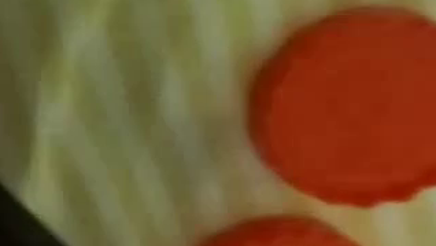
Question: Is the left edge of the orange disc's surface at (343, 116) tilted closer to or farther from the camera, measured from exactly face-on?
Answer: closer

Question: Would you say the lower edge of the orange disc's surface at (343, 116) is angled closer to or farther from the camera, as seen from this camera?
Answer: farther

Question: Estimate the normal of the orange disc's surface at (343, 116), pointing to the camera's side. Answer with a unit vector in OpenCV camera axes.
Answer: [0.40, 0.34, -0.85]

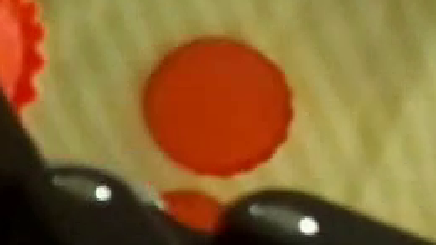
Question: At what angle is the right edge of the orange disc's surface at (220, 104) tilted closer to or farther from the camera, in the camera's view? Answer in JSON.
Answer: {"direction": "farther", "degrees": 20}

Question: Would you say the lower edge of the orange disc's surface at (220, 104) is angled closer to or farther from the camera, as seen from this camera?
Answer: farther

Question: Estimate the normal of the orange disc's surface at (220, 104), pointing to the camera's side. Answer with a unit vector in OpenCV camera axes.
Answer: [0.33, 0.30, -0.90]

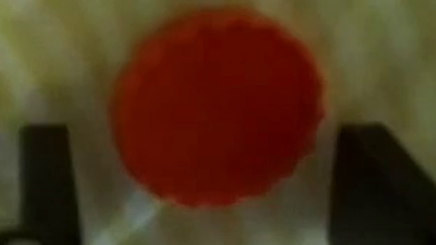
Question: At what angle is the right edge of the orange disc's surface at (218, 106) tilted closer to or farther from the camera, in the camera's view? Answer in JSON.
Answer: {"direction": "farther", "degrees": 12}

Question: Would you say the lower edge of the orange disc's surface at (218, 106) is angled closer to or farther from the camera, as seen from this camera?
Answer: farther

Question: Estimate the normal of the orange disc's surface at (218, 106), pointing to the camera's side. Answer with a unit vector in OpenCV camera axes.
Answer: [0.18, 0.52, -0.84]

